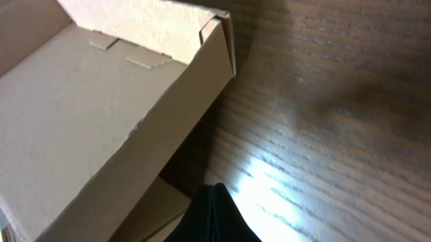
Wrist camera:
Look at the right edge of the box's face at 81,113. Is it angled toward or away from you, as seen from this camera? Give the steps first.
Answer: Normal (right, down, forward): (-0.21, -0.52, -0.83)
Result: Toward
